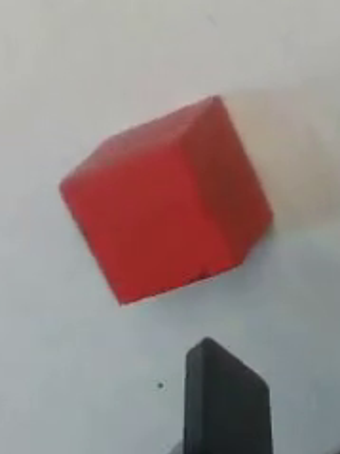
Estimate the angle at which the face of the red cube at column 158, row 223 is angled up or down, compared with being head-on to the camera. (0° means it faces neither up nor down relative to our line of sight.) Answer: 25° down
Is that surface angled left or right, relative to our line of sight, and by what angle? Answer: 20° left
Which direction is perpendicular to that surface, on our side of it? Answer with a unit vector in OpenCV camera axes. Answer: (-0.31, 0.40, -0.86)
